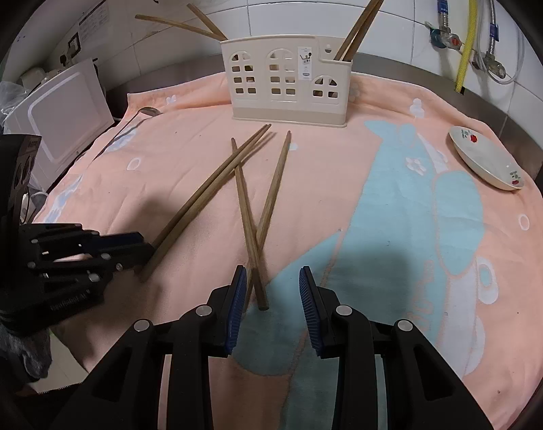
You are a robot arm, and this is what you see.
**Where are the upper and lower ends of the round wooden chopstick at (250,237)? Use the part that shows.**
(237,164) and (264,310)

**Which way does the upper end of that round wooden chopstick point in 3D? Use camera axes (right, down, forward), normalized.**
[-0.21, -0.75, 0.63]

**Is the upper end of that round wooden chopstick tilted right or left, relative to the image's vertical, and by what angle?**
left by 10 degrees

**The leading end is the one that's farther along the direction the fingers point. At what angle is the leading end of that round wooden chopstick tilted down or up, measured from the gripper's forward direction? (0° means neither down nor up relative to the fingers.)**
up by 36 degrees

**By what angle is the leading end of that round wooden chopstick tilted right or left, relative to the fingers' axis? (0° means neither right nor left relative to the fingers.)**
left by 15 degrees

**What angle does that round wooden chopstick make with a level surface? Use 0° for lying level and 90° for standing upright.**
1 degree

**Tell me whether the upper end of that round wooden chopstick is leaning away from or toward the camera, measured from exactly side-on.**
away from the camera

